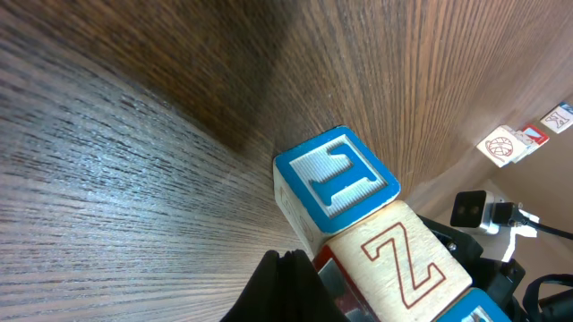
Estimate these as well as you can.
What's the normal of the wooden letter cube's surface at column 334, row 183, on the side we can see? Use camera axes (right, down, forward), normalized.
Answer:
[-0.02, -0.54, -0.84]
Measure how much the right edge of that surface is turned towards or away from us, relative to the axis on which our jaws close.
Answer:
Towards by 1 degree.
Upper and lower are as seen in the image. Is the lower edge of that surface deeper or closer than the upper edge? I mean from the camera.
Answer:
Closer.
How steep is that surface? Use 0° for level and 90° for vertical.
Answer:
89 degrees.
